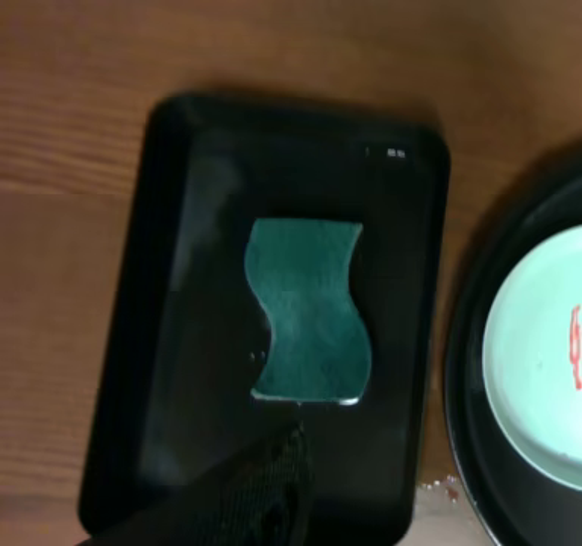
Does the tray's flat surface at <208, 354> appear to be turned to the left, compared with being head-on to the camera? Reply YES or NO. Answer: YES
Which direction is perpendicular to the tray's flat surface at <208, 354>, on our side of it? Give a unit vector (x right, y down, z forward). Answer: x=-0.23, y=-0.10, z=-0.97
